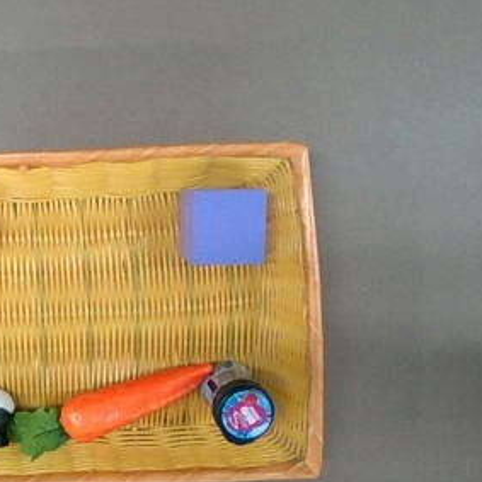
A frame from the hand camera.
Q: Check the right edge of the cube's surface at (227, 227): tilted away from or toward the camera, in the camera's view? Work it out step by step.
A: Normal (right, down, forward): (0.24, 0.06, -0.97)
Result: Away
